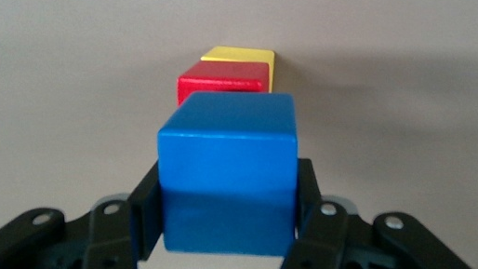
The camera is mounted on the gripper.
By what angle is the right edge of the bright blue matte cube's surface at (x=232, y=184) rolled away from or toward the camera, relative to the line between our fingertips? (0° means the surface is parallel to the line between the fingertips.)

1 degree toward the camera.

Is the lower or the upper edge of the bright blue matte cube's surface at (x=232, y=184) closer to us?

The upper edge.

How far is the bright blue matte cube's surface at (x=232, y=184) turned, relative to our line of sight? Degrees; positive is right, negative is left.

-5

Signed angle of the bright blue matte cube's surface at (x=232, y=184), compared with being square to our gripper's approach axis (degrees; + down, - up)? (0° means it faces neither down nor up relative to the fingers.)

2

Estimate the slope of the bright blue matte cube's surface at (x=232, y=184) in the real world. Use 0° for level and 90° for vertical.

5 degrees.

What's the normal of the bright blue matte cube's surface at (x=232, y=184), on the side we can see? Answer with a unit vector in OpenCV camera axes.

x=-0.07, y=0.38, z=-0.92

